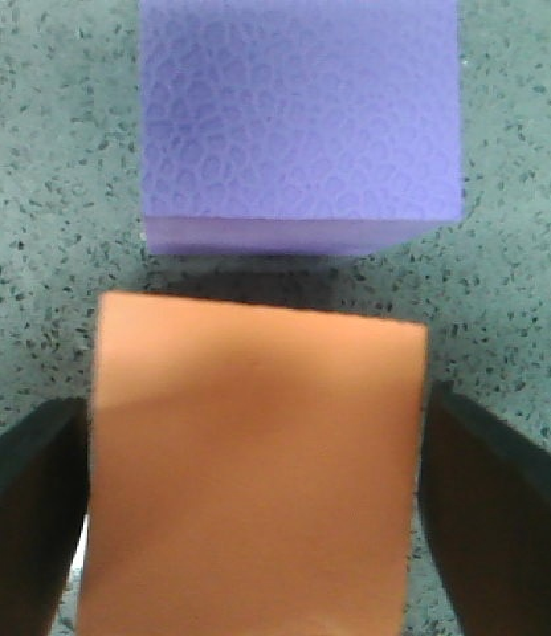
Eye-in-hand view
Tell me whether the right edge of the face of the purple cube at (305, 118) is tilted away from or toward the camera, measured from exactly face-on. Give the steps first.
Normal (right, down, forward): x=0.15, y=-0.01, z=-0.99
Result: away
